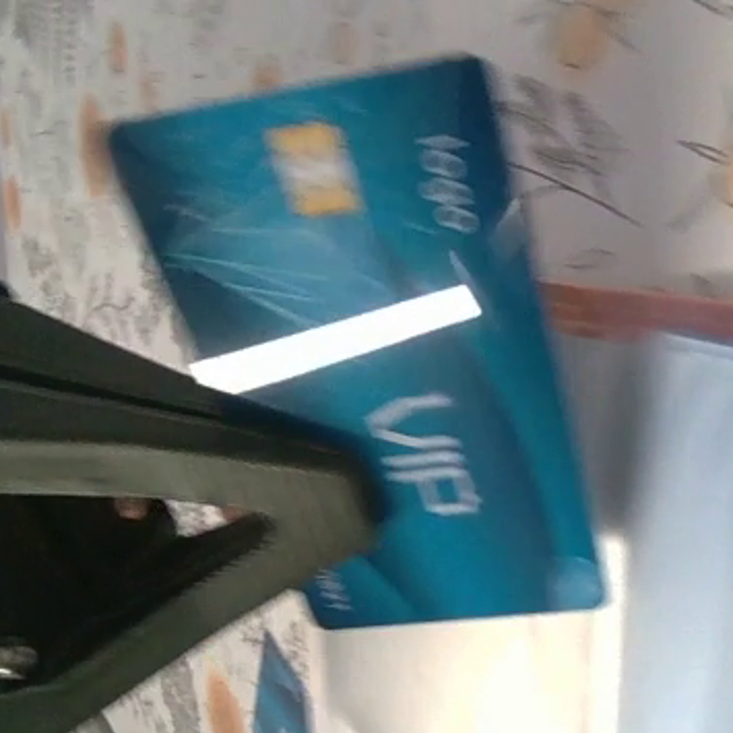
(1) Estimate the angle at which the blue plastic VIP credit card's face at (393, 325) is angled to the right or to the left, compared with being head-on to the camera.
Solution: Left by 18°
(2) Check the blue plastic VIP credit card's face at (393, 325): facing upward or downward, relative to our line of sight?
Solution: Down
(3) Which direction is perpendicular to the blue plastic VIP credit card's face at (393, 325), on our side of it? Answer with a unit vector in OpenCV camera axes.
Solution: [-0.31, 0.39, -0.87]
